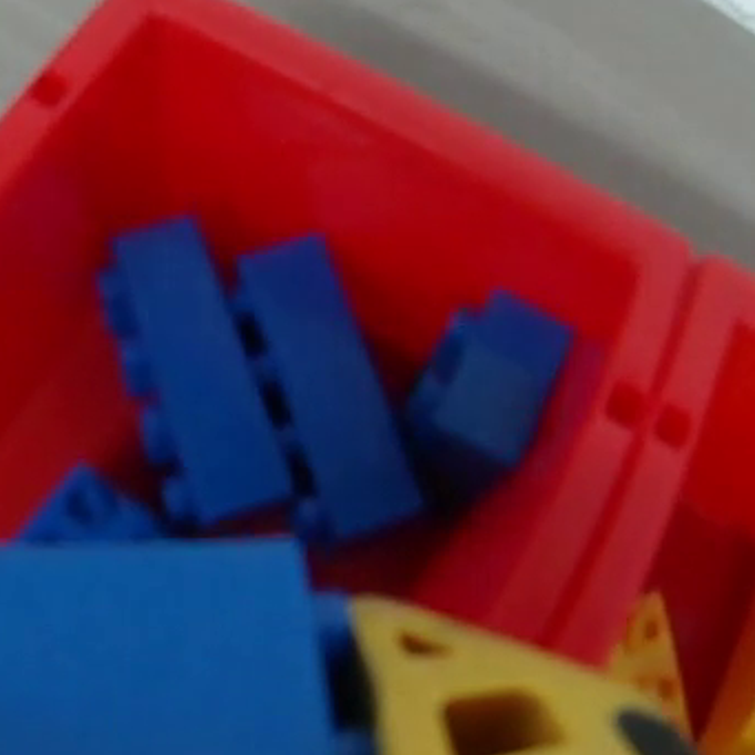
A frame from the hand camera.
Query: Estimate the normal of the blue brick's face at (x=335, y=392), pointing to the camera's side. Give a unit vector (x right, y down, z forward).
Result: x=0.15, y=-0.30, z=-0.94
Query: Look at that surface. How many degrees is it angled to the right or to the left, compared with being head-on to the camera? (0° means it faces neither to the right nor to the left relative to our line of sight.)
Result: right by 6°
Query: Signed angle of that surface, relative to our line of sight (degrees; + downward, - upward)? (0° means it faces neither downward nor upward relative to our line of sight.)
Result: -17
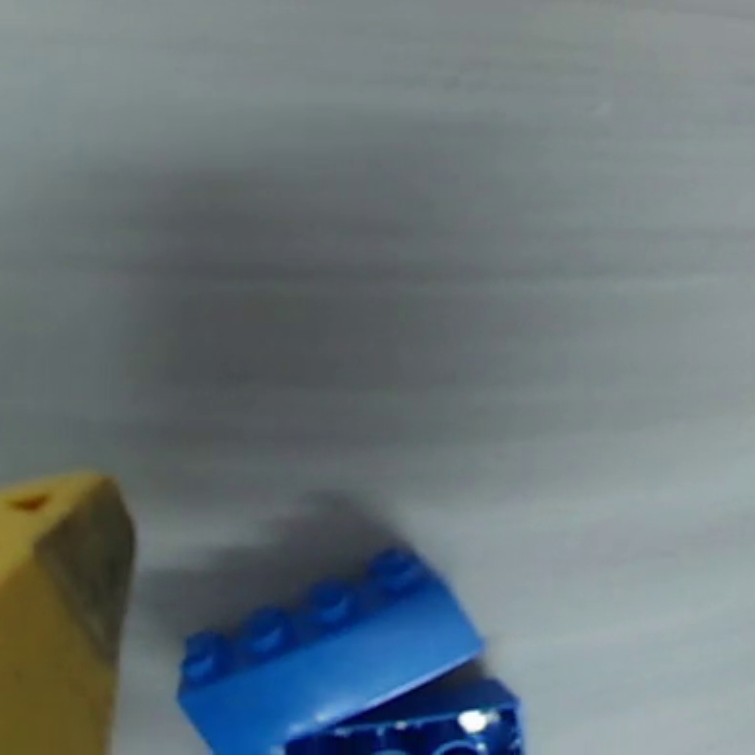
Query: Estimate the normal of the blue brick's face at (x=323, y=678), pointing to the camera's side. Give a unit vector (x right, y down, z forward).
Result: x=0.15, y=-0.06, z=-0.99
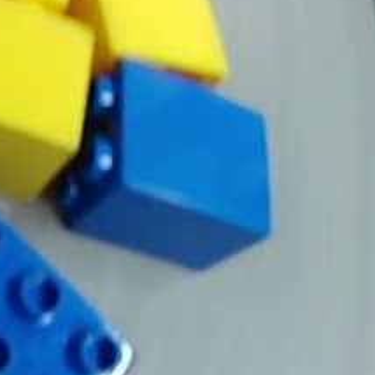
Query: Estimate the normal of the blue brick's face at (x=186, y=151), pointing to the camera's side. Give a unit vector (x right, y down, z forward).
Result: x=0.52, y=-0.31, z=-0.80
